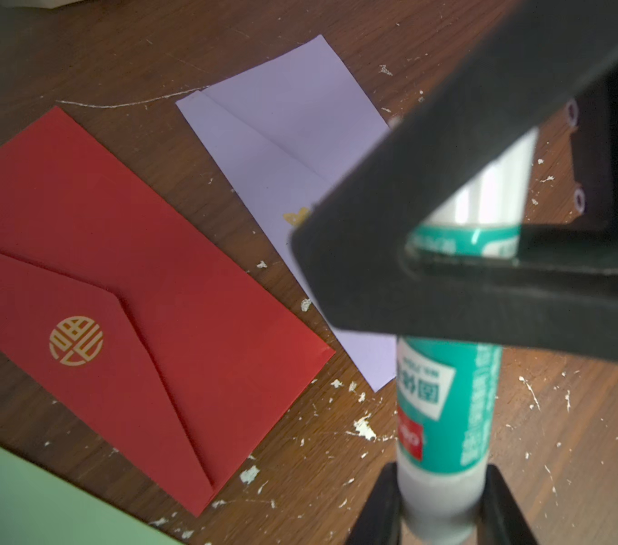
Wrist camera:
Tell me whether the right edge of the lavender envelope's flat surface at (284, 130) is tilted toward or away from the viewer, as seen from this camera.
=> toward
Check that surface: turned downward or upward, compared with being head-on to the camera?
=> up
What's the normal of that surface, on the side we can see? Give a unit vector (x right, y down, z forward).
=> [-0.17, -0.22, -0.96]
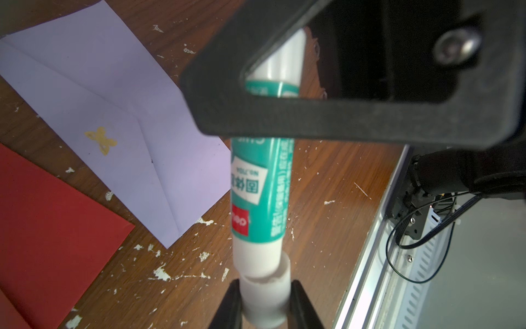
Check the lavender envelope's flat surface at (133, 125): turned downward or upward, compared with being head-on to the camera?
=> up
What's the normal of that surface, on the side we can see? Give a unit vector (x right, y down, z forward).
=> [0.35, -0.22, -0.91]
